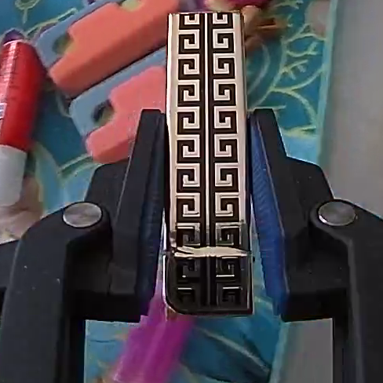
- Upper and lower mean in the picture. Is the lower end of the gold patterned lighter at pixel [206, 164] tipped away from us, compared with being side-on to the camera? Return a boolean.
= false
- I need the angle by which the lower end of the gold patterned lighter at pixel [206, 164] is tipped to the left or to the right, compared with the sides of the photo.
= to the right by 1°
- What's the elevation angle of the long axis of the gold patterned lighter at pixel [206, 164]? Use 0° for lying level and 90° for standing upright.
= 6°
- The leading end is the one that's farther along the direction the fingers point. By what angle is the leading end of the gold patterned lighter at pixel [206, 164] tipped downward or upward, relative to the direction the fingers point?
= upward by 43°
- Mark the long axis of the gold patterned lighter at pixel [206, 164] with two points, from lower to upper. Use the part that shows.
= [208, 315] and [203, 11]
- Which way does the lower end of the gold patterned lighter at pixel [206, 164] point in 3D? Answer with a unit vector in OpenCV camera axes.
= (0.00, 0.99, -0.16)
